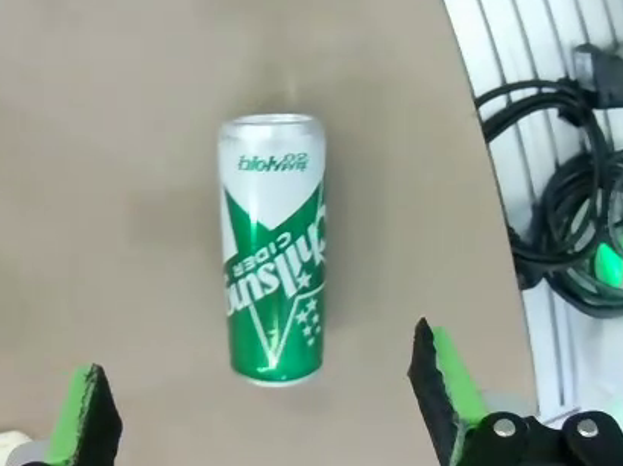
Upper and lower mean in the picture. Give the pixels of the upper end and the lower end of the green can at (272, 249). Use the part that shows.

(263, 114) and (280, 384)

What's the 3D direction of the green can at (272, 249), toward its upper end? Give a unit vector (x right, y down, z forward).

x=-0.04, y=-0.96, z=-0.29

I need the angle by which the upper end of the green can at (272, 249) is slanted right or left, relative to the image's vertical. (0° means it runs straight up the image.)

left by 3 deg

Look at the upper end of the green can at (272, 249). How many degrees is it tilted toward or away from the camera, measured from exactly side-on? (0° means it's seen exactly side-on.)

toward by 19 deg

